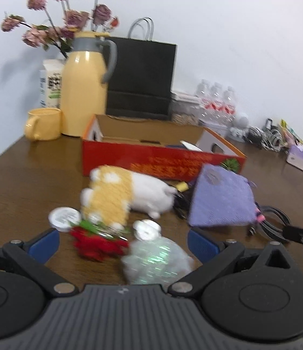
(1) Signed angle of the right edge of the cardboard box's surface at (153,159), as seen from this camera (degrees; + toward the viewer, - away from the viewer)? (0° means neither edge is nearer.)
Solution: -10
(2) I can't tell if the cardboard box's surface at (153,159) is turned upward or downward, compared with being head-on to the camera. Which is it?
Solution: Down
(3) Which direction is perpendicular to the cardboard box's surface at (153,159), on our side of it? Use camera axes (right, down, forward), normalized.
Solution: (0.15, 0.51, -0.85)
